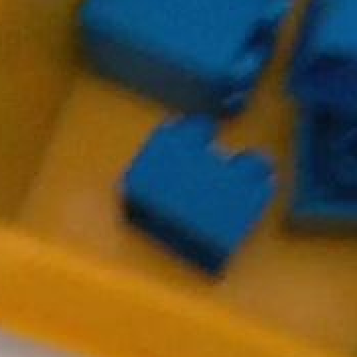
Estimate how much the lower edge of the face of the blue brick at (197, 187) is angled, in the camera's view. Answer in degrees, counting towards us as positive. 17
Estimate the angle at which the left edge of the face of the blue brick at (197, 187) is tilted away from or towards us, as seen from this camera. 2 deg towards us
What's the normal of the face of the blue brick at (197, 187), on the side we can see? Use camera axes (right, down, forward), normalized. (0.01, -0.30, -0.95)
